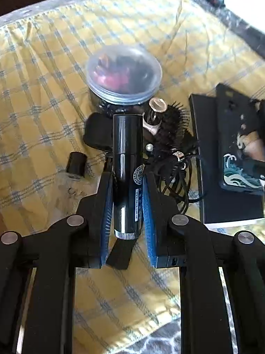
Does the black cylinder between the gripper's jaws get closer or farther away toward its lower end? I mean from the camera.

Farther away

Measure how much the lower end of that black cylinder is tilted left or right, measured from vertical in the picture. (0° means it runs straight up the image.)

0 deg

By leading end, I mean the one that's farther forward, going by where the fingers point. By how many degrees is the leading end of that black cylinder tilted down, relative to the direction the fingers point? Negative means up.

-73

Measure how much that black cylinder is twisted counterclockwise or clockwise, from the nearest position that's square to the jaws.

0 deg

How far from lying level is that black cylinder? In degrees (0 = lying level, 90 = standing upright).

29 deg

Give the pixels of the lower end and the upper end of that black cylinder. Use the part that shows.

(127, 239) and (127, 114)

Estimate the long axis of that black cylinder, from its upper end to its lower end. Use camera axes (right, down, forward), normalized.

x=0.00, y=0.98, z=0.20

